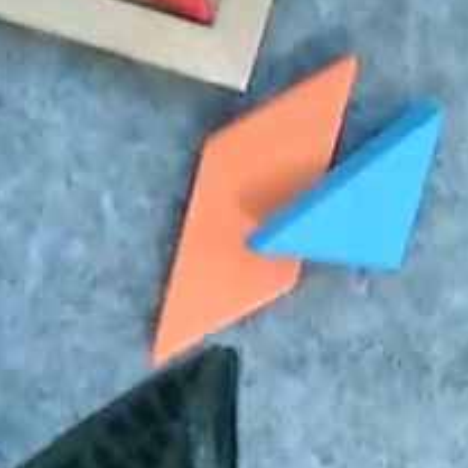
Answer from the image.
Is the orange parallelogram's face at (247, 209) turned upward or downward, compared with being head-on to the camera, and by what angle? down by 12°
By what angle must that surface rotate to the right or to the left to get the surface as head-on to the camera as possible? turn it right by 3°
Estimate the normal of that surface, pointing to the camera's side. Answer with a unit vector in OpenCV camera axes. (-0.06, 0.23, -0.97)
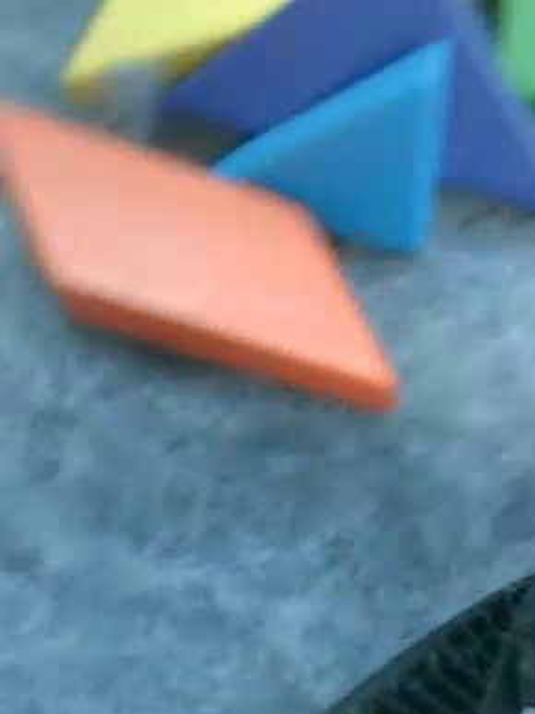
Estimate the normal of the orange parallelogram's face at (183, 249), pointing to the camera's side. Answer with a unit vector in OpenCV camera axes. (-0.07, -0.42, -0.90)
